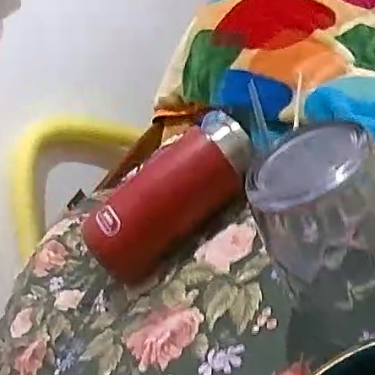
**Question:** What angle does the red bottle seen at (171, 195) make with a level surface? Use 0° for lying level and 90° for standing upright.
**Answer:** 1°

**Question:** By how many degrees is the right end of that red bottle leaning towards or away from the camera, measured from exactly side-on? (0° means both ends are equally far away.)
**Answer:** 3° away from the camera

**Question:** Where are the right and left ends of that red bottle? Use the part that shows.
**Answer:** (247, 133) and (101, 262)

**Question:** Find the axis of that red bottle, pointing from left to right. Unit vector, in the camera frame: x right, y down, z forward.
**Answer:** (0.76, -0.64, 0.08)

